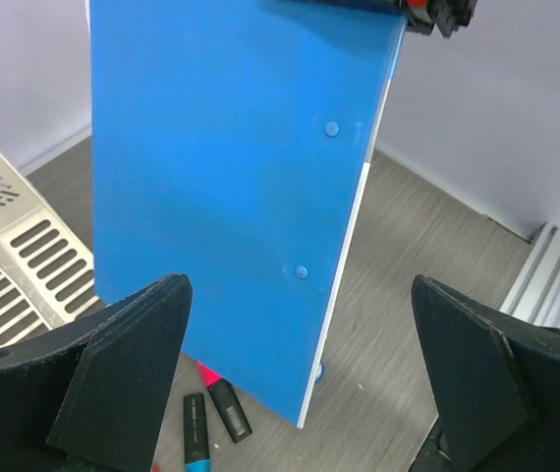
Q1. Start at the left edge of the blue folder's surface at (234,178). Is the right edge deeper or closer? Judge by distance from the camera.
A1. closer

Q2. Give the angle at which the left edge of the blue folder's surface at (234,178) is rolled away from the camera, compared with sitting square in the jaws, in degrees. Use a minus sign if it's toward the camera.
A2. 29

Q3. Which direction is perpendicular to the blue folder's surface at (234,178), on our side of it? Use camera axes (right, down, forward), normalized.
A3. x=-0.54, y=0.20, z=-0.82

